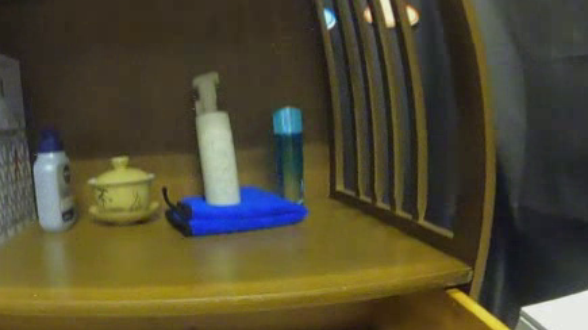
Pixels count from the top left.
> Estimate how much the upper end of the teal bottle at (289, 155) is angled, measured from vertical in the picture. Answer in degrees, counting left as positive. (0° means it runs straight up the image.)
2
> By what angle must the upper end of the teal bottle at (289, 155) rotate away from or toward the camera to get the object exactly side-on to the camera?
Turn it away from the camera by 13°
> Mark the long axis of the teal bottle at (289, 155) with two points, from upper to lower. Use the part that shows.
(286, 106) and (290, 204)
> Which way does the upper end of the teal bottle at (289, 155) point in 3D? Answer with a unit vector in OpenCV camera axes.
(-0.01, -0.97, -0.25)
